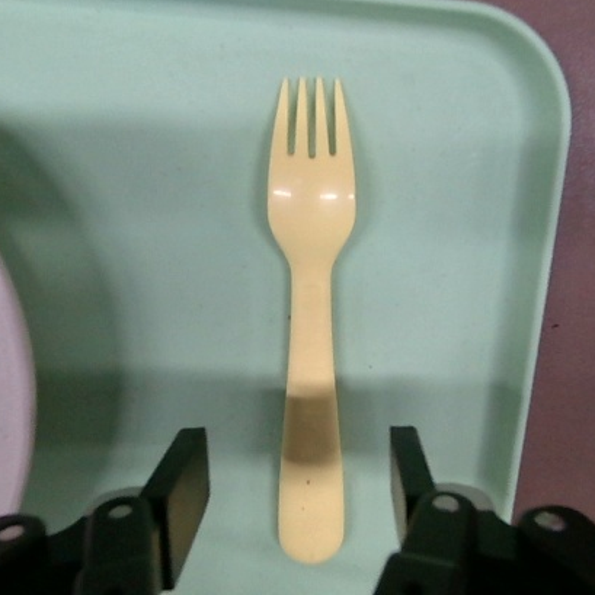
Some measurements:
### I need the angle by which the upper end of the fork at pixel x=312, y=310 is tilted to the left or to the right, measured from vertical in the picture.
0 degrees

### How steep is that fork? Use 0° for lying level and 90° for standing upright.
1 degree

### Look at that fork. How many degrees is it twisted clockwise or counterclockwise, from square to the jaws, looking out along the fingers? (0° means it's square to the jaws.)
CW by 1 degree

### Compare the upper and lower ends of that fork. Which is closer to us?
upper

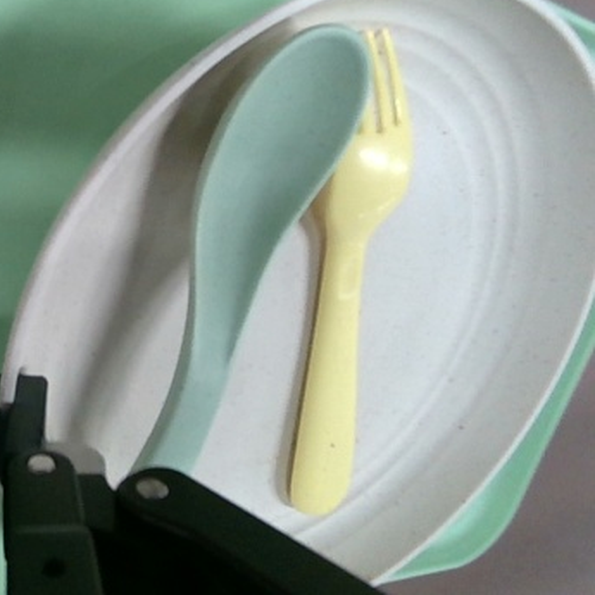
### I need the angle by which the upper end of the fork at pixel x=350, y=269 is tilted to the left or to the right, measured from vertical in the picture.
right by 10 degrees

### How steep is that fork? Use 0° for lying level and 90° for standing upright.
2 degrees

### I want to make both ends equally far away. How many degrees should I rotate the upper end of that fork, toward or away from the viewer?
turn it away from the viewer by 27 degrees

